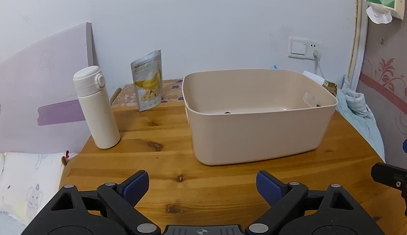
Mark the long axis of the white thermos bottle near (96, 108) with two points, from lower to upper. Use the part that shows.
(111, 147) and (85, 68)
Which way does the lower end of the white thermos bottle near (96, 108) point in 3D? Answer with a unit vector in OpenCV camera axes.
(0.02, 0.84, 0.55)
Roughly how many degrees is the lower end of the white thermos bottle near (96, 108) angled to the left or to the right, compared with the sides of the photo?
To the right by 18 degrees
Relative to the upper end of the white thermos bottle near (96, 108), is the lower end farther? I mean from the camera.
Yes
